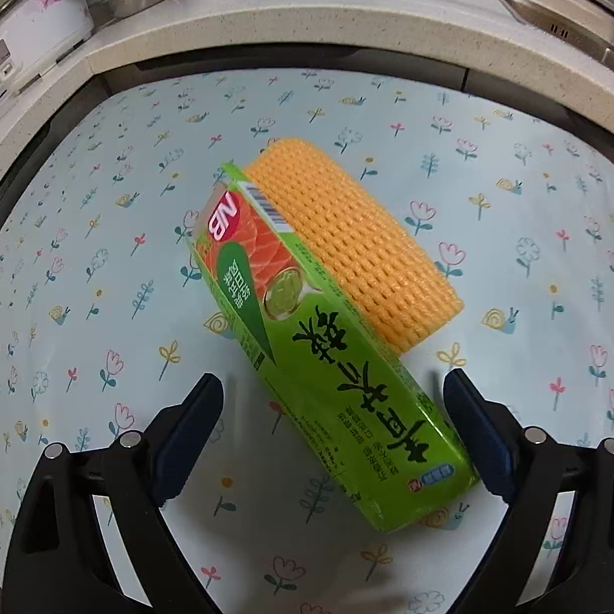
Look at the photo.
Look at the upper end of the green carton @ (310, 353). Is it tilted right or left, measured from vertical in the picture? left
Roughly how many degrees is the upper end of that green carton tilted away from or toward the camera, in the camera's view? away by 18 deg
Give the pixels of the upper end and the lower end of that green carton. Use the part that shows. (201, 178) and (431, 517)
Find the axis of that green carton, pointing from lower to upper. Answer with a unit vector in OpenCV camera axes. (-0.54, -0.78, 0.32)
